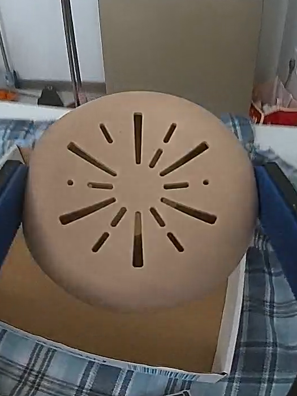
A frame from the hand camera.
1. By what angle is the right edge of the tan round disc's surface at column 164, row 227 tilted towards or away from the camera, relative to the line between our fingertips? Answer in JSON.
{"direction": "towards", "degrees": 3}
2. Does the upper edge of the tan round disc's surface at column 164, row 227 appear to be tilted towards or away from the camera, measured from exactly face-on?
Away.
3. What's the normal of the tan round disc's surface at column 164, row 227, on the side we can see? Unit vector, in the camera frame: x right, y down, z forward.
(-0.02, -0.35, -0.94)
